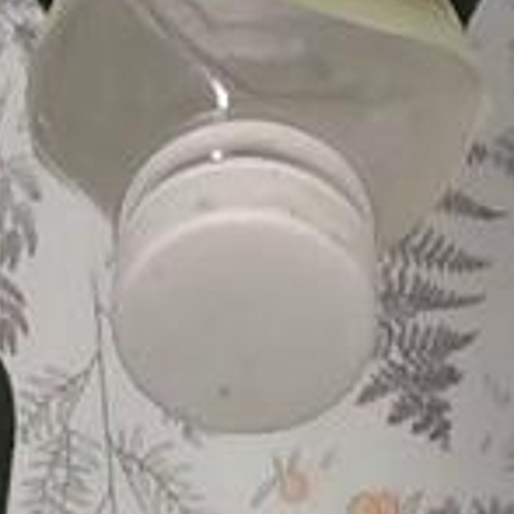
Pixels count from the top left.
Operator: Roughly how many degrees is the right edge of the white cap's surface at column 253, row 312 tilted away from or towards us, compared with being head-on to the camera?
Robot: 0°
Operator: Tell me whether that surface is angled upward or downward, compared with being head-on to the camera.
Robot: Down
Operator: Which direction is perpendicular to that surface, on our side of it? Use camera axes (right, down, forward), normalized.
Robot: [0.00, 0.45, -0.89]
